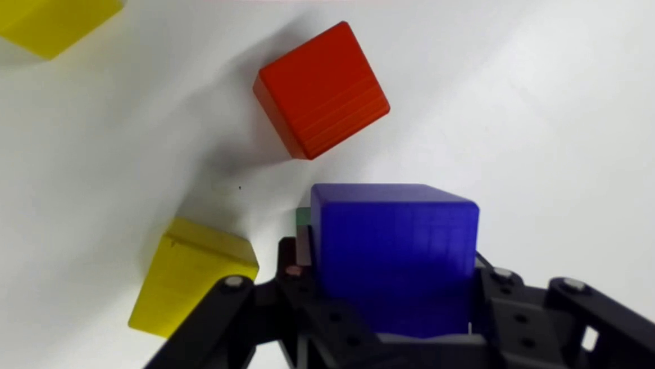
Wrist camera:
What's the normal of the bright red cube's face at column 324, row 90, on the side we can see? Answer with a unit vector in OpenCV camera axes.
[0.27, 0.09, -0.96]
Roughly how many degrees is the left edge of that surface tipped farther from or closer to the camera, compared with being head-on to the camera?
Closer to the camera by 15 degrees.
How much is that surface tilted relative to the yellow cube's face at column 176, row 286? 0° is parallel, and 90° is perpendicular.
1 degree.
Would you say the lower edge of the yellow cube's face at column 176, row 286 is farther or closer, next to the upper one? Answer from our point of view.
Farther.
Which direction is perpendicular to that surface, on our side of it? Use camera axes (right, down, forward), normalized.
[0.25, 0.09, -0.96]
